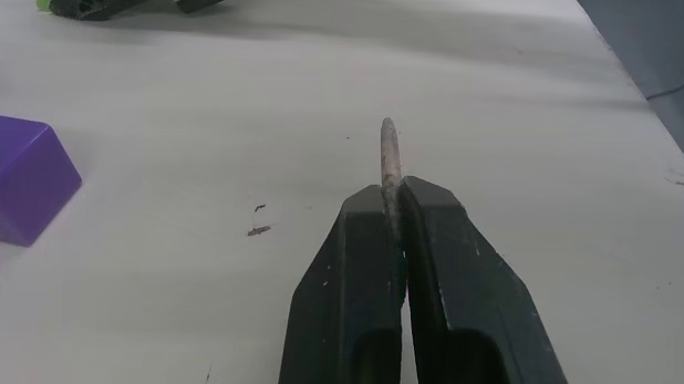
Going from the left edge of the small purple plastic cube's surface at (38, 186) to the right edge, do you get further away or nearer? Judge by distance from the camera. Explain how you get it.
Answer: Normal (right, down, forward): x=0.97, y=0.22, z=-0.12
Result: Further away.
